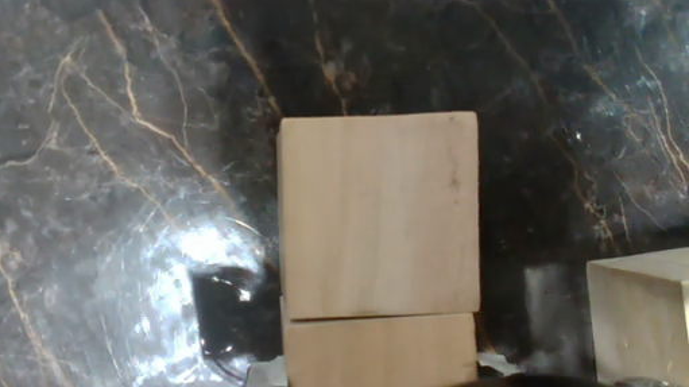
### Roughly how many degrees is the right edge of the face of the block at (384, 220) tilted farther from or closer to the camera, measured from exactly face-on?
12° farther

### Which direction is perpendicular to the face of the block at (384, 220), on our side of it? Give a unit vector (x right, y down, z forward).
[0.14, -0.02, -0.99]

